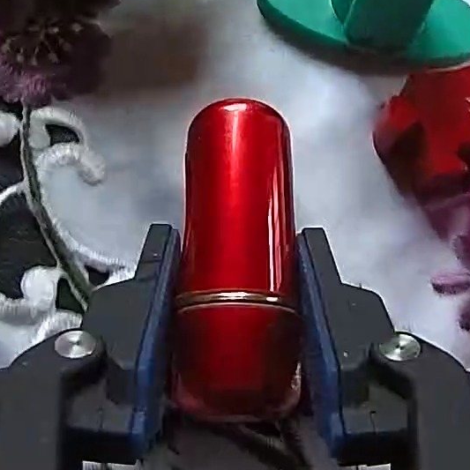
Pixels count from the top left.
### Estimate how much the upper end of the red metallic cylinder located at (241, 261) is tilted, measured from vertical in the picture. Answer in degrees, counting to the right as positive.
1

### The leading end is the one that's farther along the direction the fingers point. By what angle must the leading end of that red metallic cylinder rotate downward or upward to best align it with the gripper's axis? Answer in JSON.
{"turn": "down", "degrees": 42}

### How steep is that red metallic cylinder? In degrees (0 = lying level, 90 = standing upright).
3°

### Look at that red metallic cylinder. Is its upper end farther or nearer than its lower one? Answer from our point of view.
farther

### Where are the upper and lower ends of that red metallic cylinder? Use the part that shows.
(244, 98) and (237, 422)

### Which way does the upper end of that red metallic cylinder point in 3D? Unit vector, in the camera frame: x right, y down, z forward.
[0.02, -0.95, 0.31]

